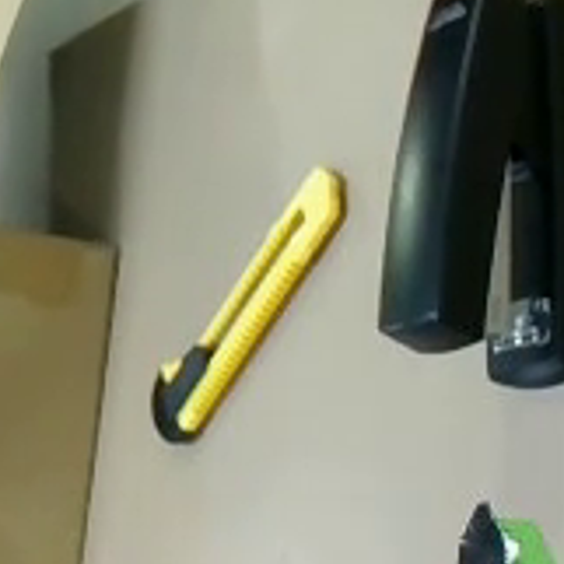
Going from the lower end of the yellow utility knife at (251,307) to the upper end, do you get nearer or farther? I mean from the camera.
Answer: nearer
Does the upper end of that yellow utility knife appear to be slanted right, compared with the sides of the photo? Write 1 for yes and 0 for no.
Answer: 1
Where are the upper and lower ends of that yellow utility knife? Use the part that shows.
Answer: (342,178) and (159,434)
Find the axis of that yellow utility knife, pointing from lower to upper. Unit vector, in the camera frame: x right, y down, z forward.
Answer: x=0.50, y=-0.70, z=-0.51
